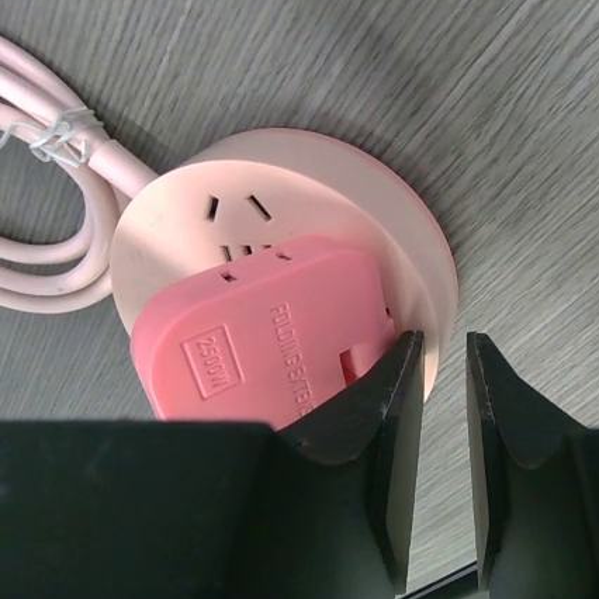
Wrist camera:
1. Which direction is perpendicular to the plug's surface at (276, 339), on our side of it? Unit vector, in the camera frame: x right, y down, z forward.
x=0.37, y=0.24, z=-0.90
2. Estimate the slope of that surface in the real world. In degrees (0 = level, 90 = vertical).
48 degrees
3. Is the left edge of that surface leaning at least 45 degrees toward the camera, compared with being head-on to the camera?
No
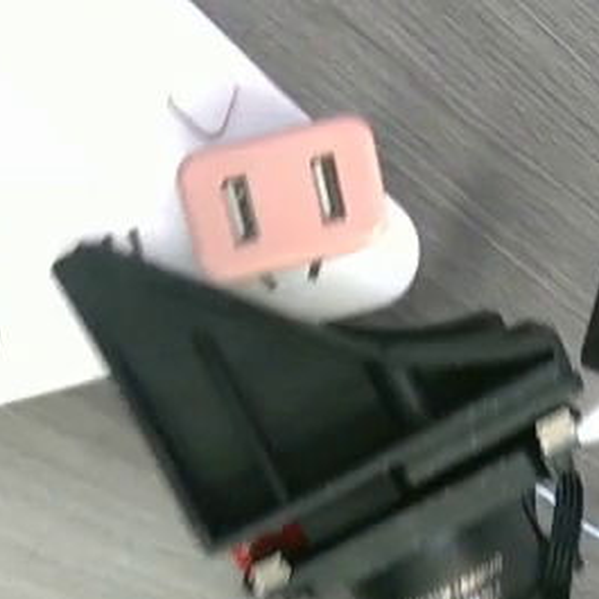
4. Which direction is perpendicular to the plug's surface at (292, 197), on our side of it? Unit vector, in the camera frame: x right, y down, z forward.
x=0.01, y=0.08, z=-1.00
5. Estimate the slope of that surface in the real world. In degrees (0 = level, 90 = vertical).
23 degrees
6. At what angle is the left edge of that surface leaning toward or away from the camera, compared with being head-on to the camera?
0 degrees
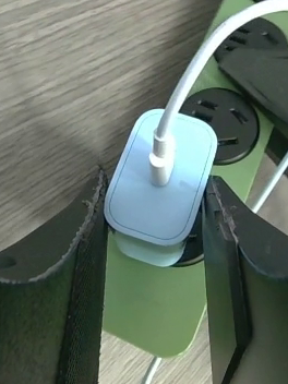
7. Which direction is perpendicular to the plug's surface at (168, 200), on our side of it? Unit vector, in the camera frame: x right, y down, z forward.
x=-0.03, y=-0.29, z=-0.96
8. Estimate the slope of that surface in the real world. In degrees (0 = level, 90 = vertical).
43 degrees
